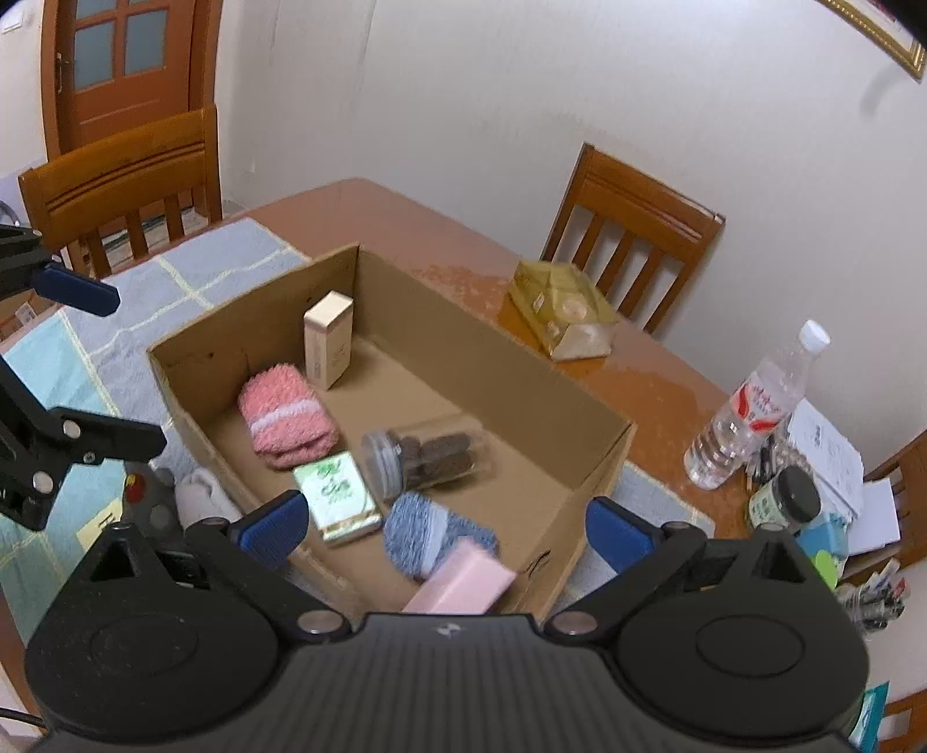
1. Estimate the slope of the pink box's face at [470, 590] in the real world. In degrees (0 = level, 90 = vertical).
32 degrees
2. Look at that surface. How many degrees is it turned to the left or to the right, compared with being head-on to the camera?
19 degrees right
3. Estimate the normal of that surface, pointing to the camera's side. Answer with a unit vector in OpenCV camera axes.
[0.29, -0.18, -0.94]
